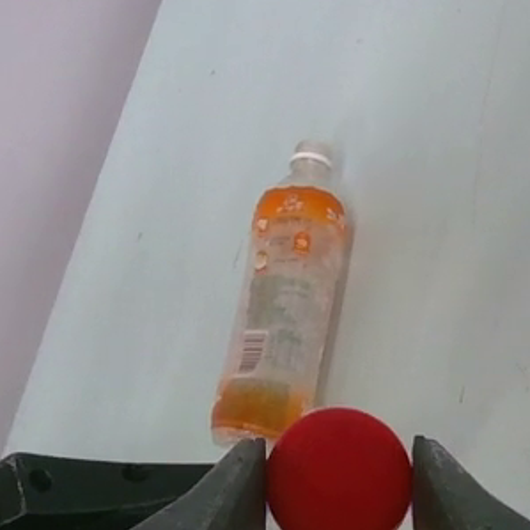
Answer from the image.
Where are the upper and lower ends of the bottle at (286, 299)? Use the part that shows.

(321, 143) and (253, 450)

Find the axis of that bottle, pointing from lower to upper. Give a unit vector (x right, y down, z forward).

[0.22, -0.91, 0.35]

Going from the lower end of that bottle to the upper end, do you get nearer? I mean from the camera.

No.

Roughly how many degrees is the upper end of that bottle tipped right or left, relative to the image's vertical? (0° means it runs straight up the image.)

12 deg right.

